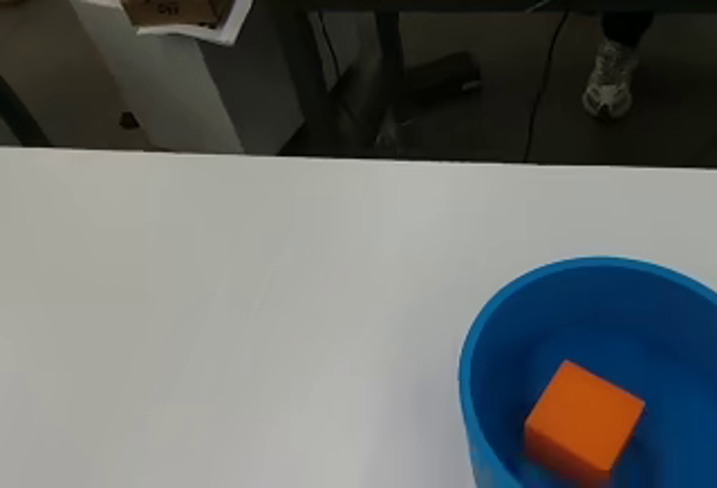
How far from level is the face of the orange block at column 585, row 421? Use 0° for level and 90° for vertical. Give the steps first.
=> Normal (right, down, forward): [-0.19, -0.58, -0.79]
Up: [-0.18, -0.59, -0.78]
Result: 1°.
